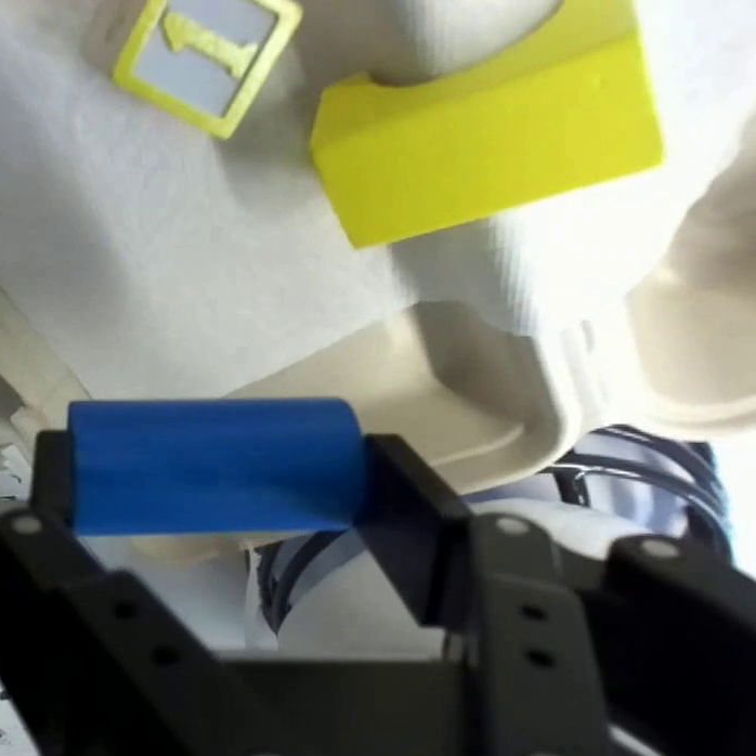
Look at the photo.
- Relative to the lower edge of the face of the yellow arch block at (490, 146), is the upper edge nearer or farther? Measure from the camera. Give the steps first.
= Normal (right, down, forward): x=-0.12, y=0.67, z=-0.73
Result: Nearer
